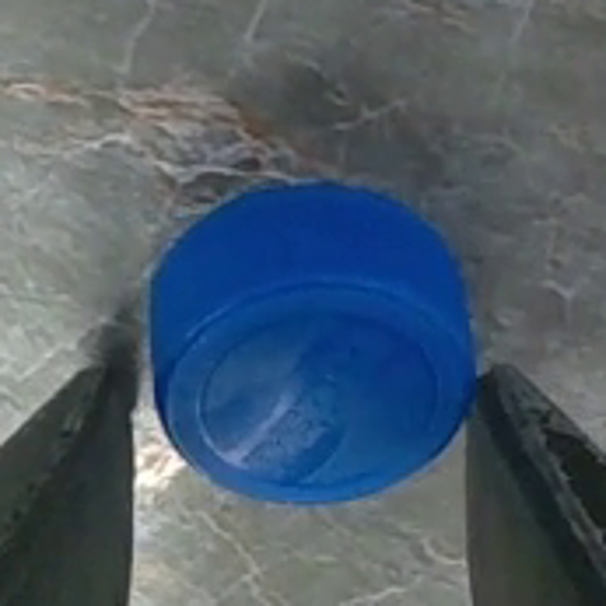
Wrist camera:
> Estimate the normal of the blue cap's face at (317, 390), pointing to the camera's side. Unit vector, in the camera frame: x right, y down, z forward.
x=0.11, y=0.57, z=-0.81
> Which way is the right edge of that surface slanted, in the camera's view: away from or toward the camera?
Away
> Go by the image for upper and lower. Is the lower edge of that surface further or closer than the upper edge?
Further
